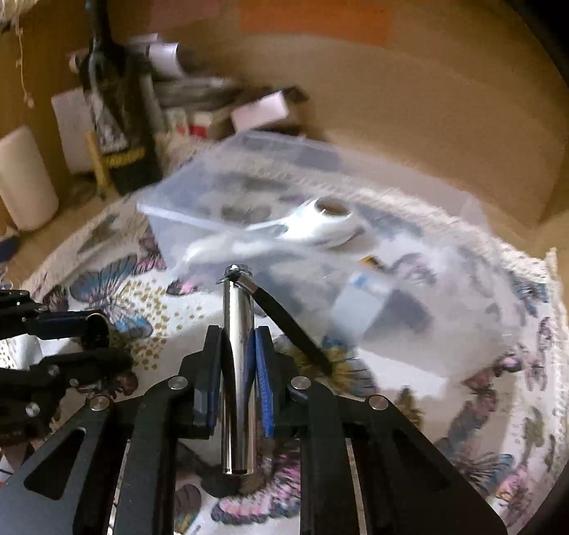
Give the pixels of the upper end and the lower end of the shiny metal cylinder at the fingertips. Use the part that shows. (237, 279) and (241, 475)
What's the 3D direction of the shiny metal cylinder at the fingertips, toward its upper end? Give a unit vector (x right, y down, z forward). (-0.11, -0.85, 0.51)
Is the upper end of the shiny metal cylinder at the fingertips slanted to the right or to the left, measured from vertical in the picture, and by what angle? left by 1°
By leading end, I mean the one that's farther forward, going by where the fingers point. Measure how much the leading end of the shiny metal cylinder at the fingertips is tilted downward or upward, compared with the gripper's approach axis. up by 45°
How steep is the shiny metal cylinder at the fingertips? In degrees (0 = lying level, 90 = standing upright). 11°
